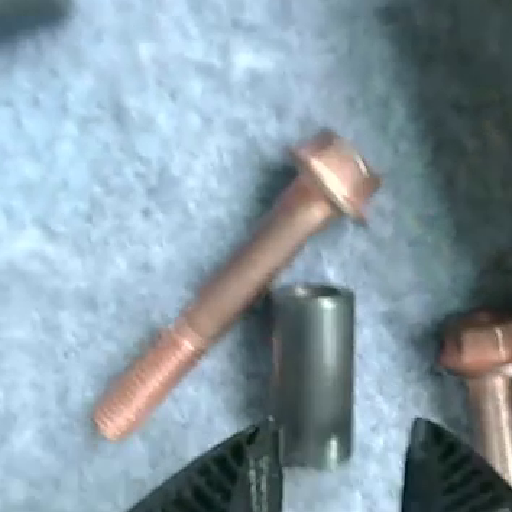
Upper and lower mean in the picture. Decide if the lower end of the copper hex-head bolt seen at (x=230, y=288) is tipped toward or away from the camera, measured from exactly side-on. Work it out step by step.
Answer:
Ends: lower (x=98, y=432); upper (x=356, y=152)
Axis, upper to lower (right, down, forward): (-0.66, 0.72, 0.21)
Result: Away
